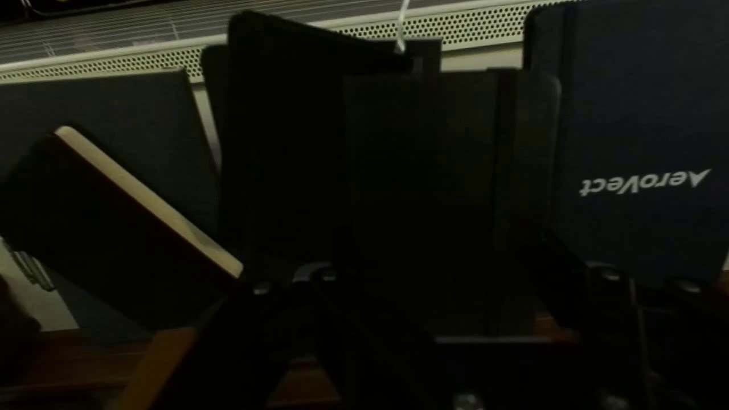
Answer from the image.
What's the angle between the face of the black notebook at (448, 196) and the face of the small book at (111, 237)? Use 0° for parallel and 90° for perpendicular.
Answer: 9°
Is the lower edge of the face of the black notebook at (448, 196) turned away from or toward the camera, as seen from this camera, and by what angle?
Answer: away from the camera by 22°
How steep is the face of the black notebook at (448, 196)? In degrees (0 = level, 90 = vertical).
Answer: 10°
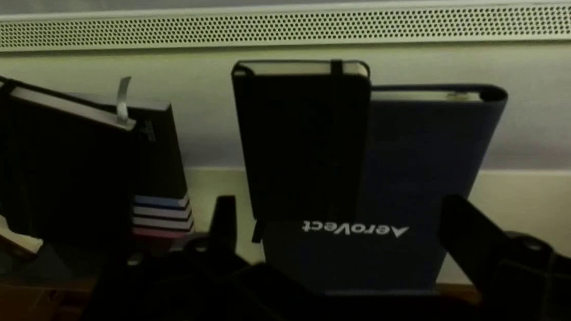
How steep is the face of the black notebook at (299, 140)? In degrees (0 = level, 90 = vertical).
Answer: 4°
